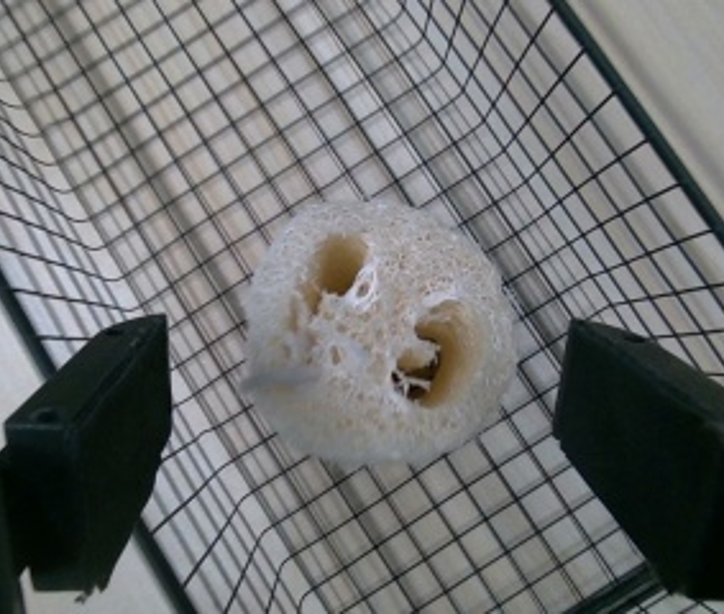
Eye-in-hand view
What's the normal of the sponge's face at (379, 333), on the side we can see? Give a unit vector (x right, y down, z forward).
x=0.20, y=-0.20, z=-0.96
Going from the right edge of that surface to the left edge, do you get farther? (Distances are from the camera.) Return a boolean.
false
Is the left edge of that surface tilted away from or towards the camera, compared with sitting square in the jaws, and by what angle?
6° towards the camera
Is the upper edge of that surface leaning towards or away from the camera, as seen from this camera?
away from the camera
